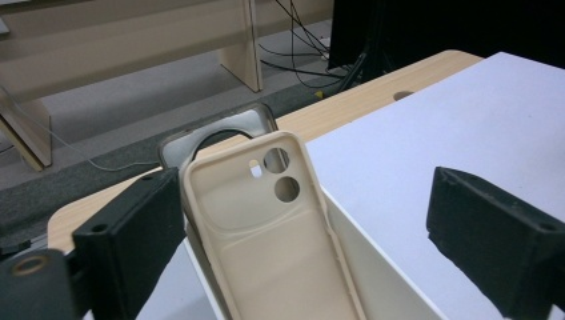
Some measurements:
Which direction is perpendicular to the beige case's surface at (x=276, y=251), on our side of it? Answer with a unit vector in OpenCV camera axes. [0.24, -0.14, -0.96]
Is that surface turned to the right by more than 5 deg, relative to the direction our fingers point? yes
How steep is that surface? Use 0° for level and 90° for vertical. 42 deg
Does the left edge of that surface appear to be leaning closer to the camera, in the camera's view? yes
